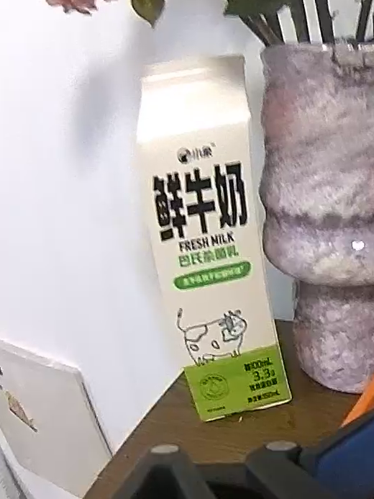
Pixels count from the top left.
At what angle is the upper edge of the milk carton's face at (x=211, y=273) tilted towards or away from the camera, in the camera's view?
towards by 22 deg
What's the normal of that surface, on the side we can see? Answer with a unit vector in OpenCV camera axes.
(-0.02, 0.34, -0.94)
